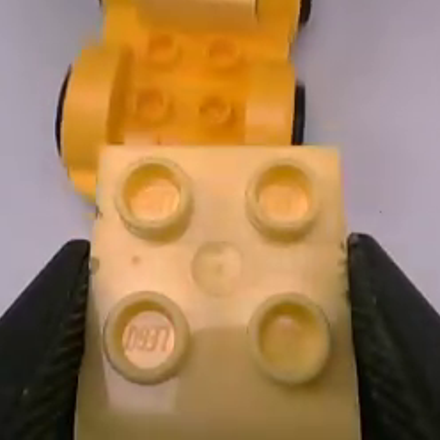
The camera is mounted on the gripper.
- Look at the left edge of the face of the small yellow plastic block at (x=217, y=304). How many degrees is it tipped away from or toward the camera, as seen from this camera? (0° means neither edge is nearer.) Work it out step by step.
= Normal (right, down, forward): x=-0.04, y=-0.19, z=-0.98
Result: 2° away from the camera
